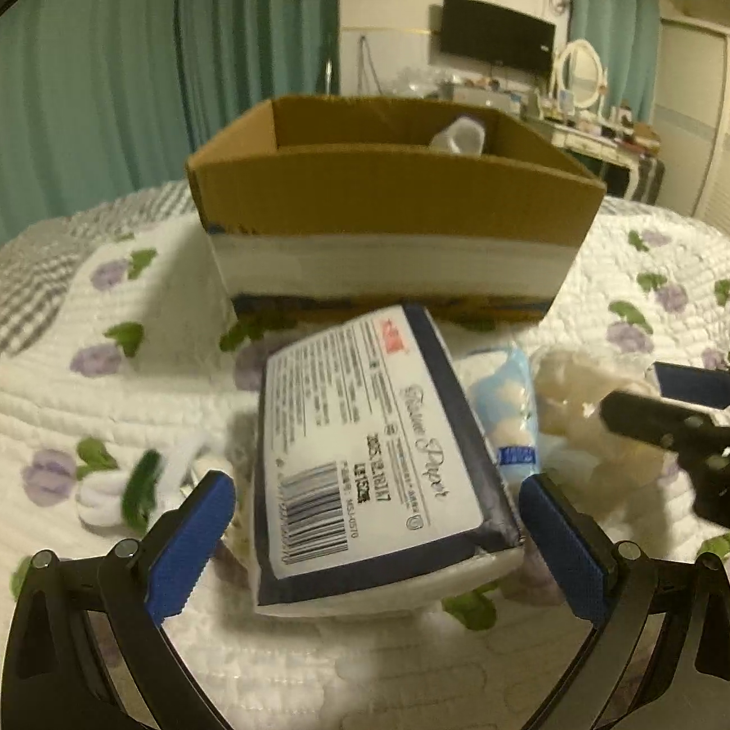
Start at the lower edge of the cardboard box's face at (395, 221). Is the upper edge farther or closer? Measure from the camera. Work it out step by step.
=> Normal (right, down, forward): x=0.06, y=0.79, z=-0.61
Result: closer
